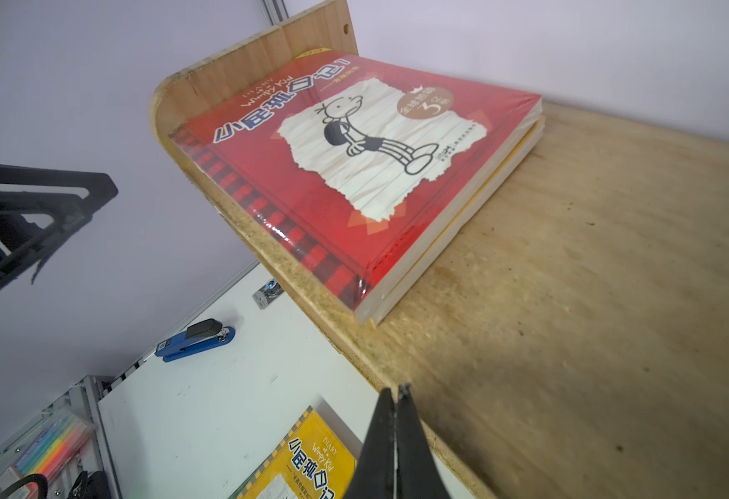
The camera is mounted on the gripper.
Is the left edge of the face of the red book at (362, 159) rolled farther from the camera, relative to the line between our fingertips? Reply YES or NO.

YES

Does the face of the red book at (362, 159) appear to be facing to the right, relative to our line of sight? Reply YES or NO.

NO

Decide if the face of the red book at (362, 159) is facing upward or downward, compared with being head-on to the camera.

up

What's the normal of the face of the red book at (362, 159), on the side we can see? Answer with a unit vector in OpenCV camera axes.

x=-0.29, y=-0.58, z=-0.77

